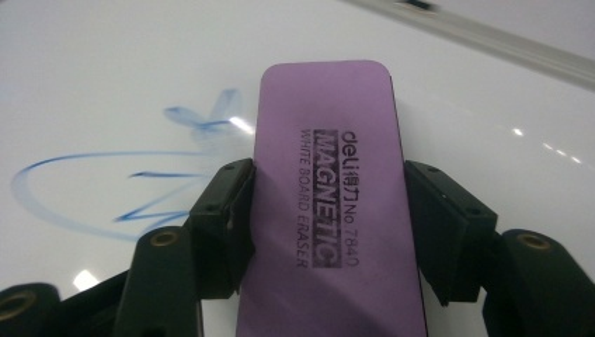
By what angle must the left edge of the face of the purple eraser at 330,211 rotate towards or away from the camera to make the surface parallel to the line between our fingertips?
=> turn it towards the camera by 5 deg
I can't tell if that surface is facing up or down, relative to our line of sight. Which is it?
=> up
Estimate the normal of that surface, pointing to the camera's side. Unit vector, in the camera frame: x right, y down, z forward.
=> x=-0.08, y=-0.38, z=-0.92
